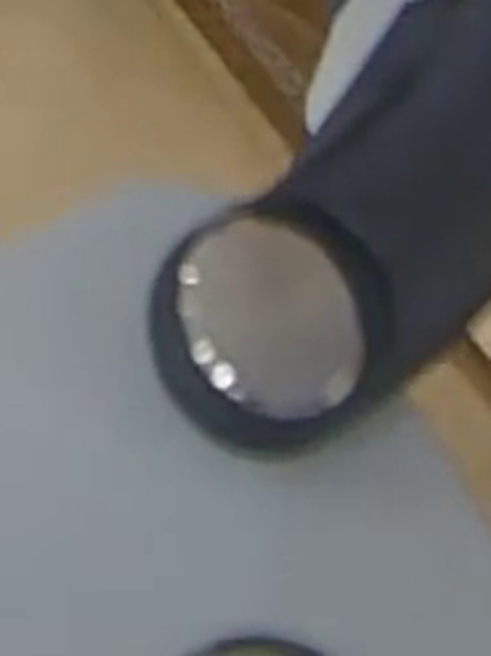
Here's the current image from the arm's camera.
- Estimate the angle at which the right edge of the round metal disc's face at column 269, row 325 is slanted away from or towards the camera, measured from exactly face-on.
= away by 13°
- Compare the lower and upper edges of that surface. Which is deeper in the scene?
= upper
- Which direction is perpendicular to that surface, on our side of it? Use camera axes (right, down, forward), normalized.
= x=0.21, y=-0.27, z=-0.94
